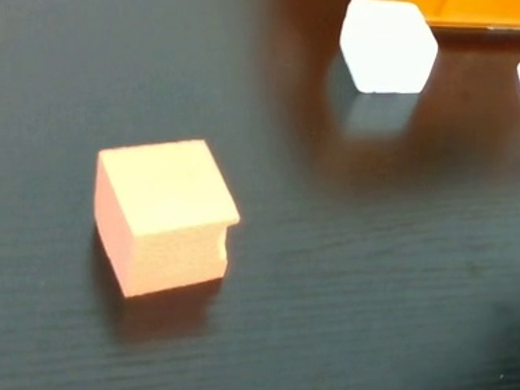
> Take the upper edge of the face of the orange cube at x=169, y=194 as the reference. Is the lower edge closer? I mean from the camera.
yes
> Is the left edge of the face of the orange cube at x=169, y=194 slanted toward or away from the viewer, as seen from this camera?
toward
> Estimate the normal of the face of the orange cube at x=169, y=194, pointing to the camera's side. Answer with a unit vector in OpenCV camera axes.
(0.20, -0.64, -0.74)
